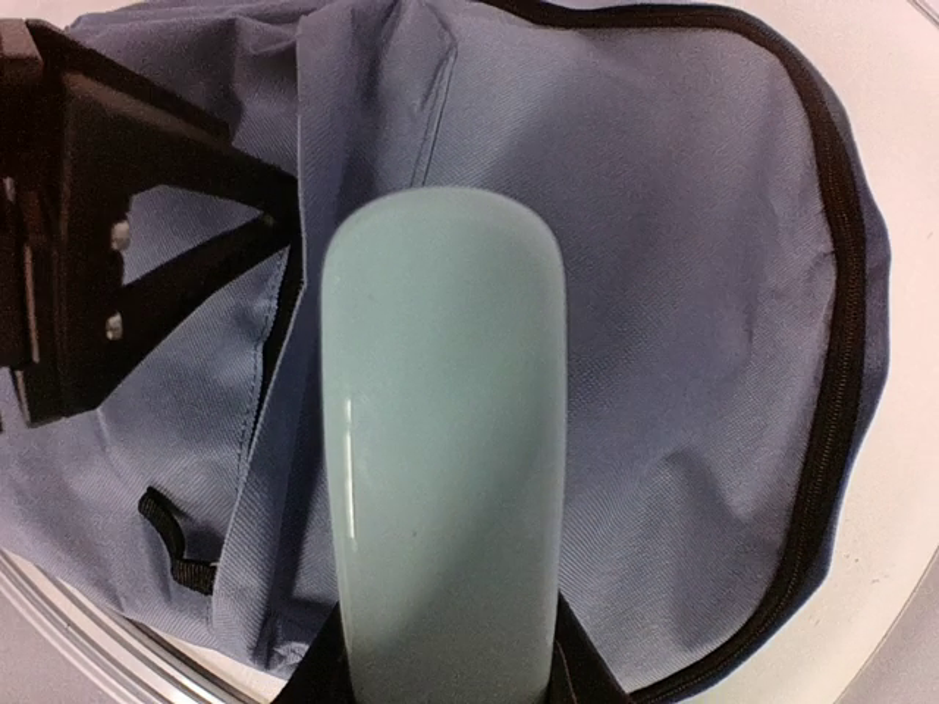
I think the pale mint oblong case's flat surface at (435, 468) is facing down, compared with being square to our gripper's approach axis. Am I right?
no
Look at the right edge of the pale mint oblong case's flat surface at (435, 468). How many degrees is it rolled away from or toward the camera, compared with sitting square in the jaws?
2 degrees away from the camera
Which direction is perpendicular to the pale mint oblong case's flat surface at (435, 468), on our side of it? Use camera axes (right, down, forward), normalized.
x=0.05, y=0.01, z=-1.00
